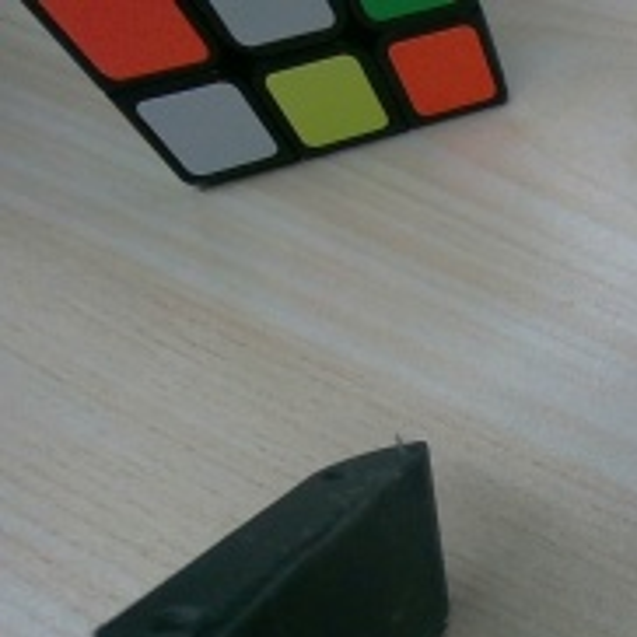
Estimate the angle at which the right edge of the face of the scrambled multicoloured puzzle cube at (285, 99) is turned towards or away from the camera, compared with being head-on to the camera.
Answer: 3 degrees away from the camera
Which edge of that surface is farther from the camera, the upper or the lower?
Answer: the lower edge
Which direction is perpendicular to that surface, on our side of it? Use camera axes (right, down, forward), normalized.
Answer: (0.10, 0.74, -0.67)
